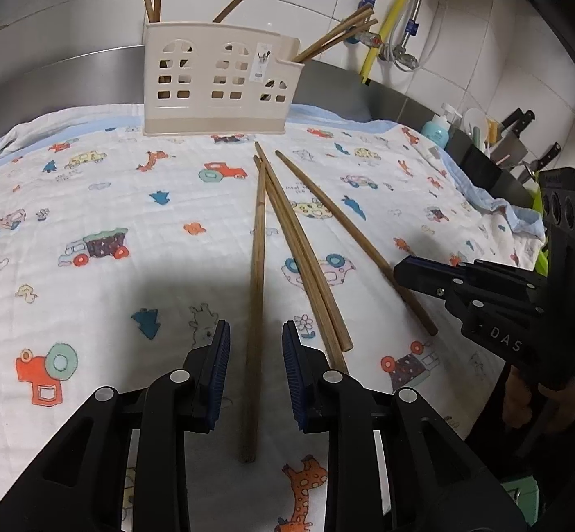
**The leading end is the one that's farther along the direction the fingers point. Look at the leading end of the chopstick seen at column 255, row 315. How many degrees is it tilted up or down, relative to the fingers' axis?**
37° up.

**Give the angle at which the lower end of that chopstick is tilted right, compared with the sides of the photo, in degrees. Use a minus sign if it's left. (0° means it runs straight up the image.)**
-3

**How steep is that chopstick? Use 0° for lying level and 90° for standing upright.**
1°.

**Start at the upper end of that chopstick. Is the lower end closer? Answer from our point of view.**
Yes.

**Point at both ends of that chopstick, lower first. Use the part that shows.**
column 248, row 462 and column 262, row 166

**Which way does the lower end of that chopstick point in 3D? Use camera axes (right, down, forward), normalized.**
[0.04, 0.79, -0.61]

